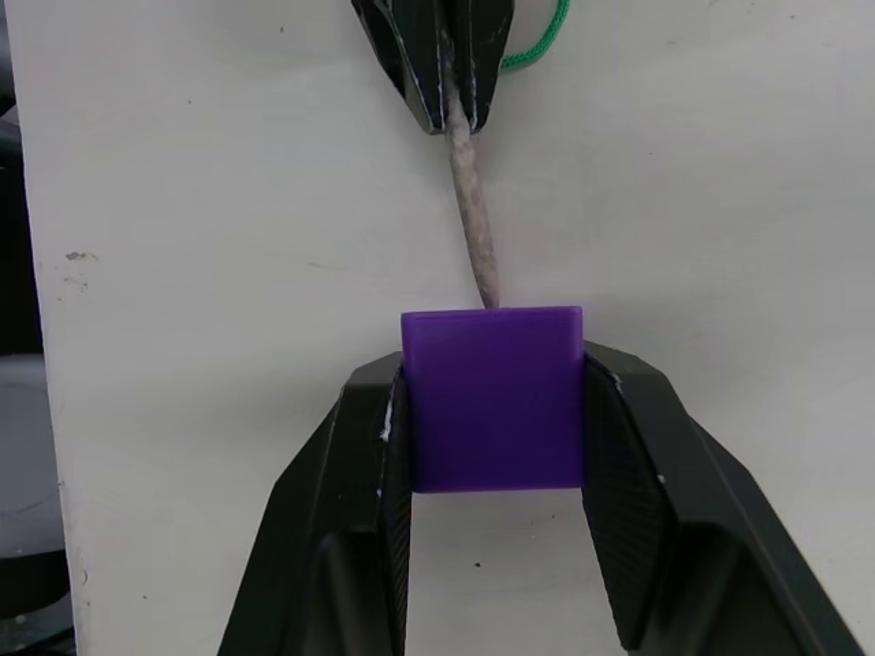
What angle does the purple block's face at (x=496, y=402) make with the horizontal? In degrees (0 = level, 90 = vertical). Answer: 6°
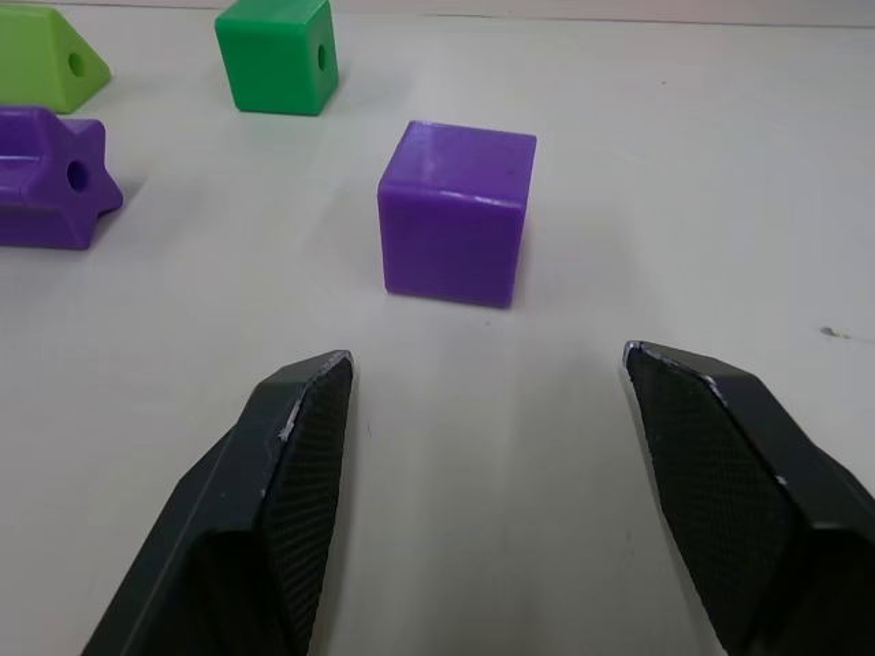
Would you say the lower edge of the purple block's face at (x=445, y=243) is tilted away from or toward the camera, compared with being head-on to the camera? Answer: away
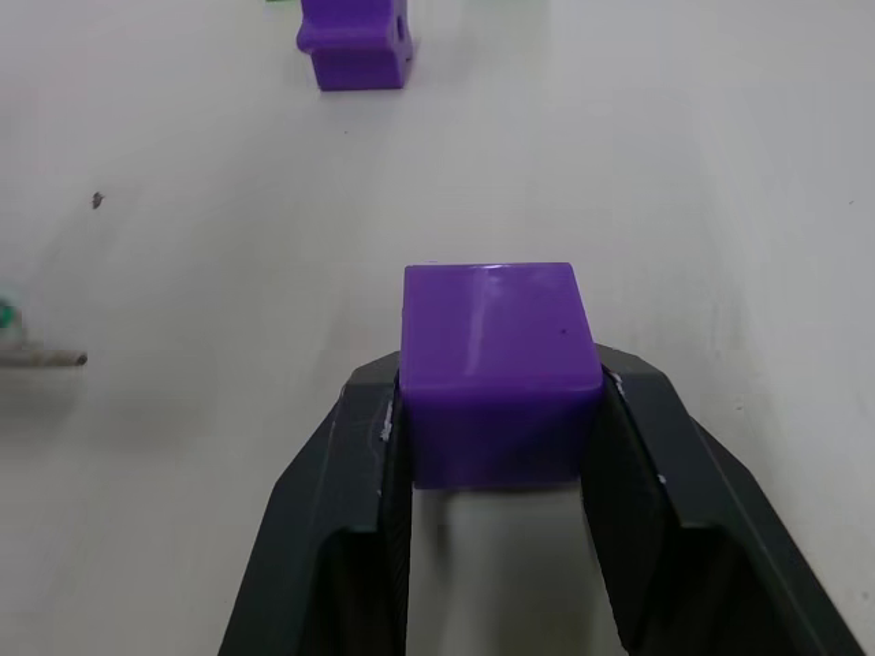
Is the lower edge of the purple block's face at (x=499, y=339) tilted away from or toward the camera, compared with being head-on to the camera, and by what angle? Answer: toward by 41°
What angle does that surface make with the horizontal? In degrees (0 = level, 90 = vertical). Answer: 9°
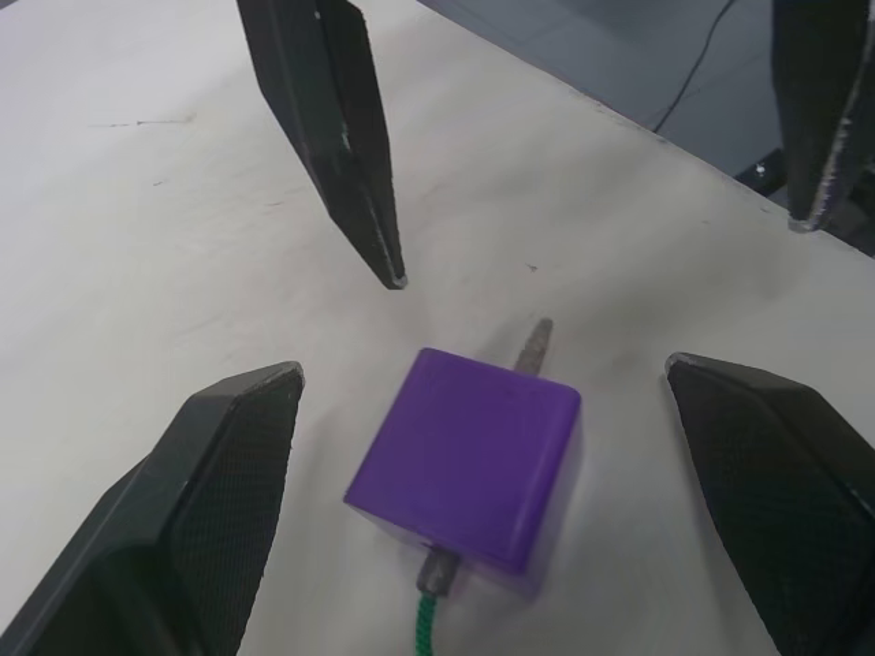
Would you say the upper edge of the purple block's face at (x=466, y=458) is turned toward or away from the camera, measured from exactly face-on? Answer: away
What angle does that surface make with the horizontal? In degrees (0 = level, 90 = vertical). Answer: 3°
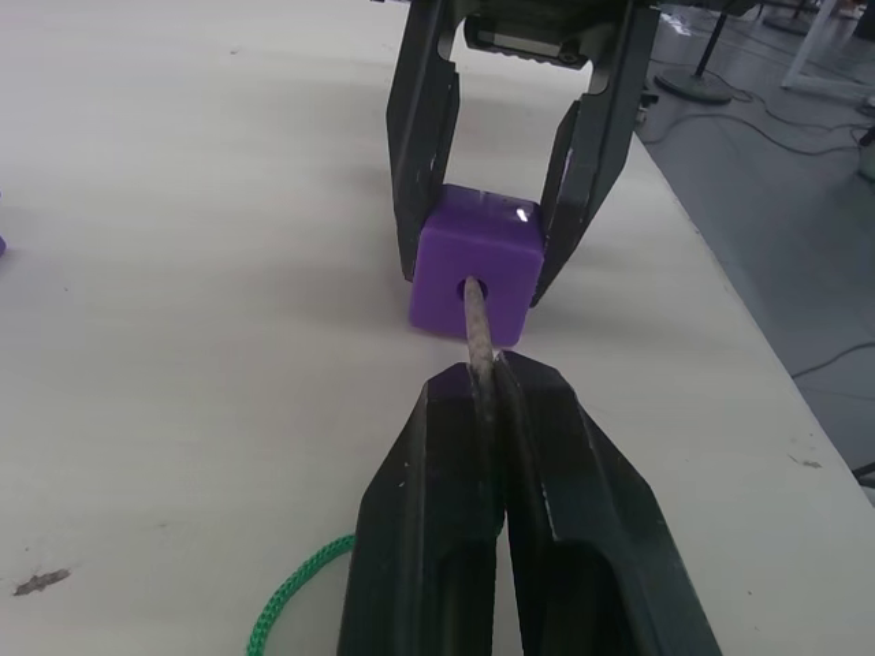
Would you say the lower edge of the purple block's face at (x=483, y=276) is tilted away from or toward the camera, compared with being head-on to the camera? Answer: away
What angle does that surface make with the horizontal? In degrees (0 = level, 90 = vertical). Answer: 81°
